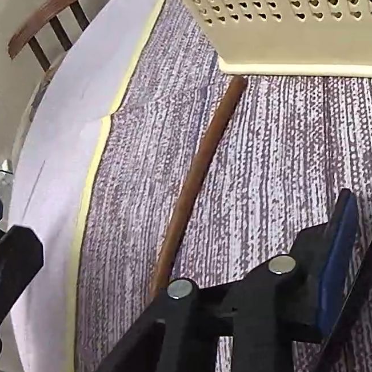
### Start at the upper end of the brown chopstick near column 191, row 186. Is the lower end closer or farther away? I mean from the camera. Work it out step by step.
Ends: lower column 155, row 301; upper column 242, row 75
Axis, upper to lower (right, down, forward): (-0.40, 0.90, -0.20)
Result: closer

